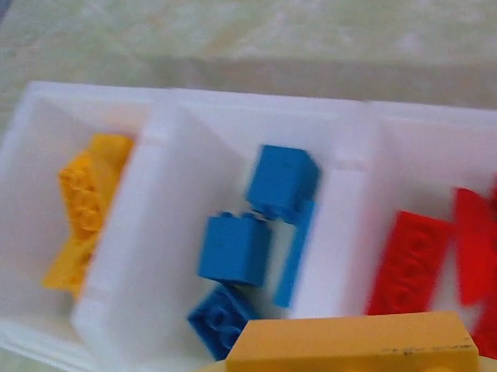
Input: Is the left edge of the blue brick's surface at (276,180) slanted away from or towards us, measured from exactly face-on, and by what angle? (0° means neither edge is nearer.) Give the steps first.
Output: Normal (right, down, forward): [-0.44, -0.35, -0.83]
Result: away from us by 24°
